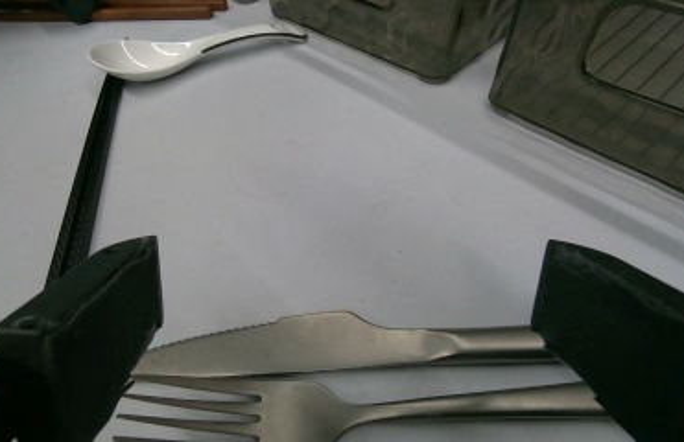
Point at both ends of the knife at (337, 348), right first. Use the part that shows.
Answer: (552, 342) and (135, 352)
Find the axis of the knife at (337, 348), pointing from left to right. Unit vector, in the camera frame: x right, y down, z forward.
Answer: (1.00, -0.06, -0.03)
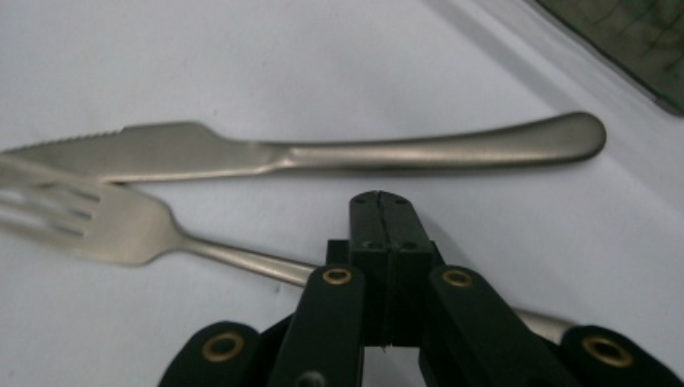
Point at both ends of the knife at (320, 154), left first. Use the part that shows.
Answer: (8, 158) and (604, 151)
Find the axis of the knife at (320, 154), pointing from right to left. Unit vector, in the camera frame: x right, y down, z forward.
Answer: (-1.00, 0.01, 0.01)
